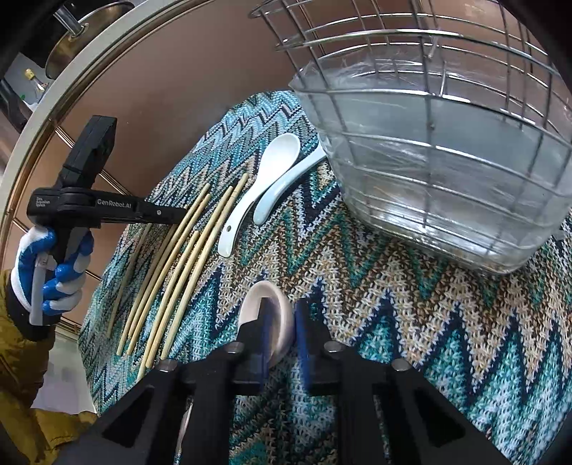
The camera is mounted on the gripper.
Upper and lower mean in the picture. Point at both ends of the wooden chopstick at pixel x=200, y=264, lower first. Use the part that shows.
x=163, y=359 and x=247, y=173
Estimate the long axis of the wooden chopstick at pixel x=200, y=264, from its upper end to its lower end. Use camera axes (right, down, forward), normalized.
[-0.30, 0.83, -0.47]
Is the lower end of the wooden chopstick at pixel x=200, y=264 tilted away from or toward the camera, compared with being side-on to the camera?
toward
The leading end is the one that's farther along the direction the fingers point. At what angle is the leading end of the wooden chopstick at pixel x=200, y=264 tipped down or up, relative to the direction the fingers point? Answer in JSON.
{"direction": "up", "degrees": 51}
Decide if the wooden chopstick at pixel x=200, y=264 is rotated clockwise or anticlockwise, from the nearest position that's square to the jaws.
clockwise
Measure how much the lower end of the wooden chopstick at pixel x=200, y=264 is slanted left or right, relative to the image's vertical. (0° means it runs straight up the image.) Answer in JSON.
{"direction": "left", "degrees": 24}
